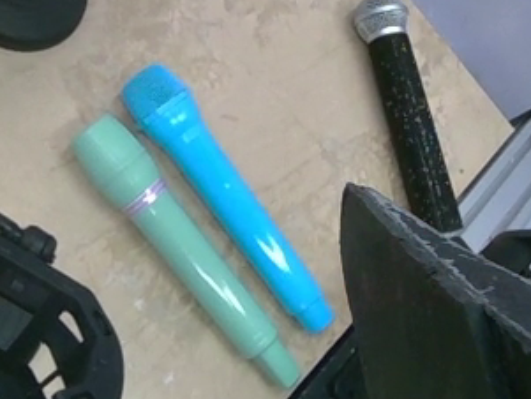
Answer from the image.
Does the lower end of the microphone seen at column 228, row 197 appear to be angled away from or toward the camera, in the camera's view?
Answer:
Away from the camera.
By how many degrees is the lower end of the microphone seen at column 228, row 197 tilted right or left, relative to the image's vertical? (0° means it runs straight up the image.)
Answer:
Right by 37 degrees.
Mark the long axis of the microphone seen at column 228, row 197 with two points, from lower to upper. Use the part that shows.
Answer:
column 326, row 327 and column 137, row 74
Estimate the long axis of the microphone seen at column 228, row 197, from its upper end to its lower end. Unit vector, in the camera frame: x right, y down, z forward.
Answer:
[0.59, 0.78, 0.20]
